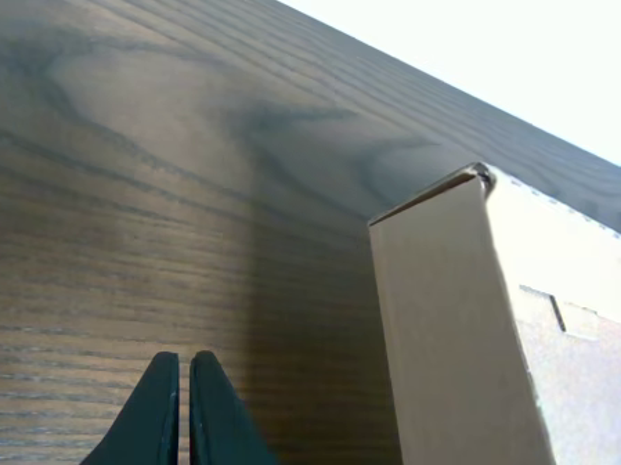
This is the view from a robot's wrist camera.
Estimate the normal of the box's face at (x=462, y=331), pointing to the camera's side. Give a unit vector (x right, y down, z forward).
[-0.78, -0.19, -0.59]
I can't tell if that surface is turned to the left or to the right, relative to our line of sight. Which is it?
Left.
